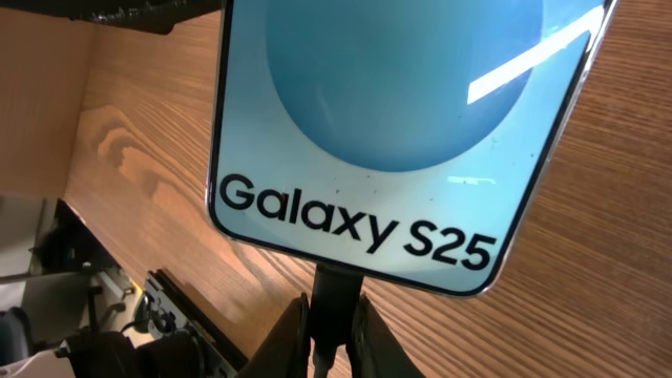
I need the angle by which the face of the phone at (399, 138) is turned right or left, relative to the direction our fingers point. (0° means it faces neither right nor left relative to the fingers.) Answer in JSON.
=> {"direction": "left", "degrees": 9}
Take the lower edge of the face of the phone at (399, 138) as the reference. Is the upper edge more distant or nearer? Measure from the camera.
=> Nearer.
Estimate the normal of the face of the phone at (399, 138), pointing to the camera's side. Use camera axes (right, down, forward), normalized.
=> x=-0.16, y=0.31, z=-0.94
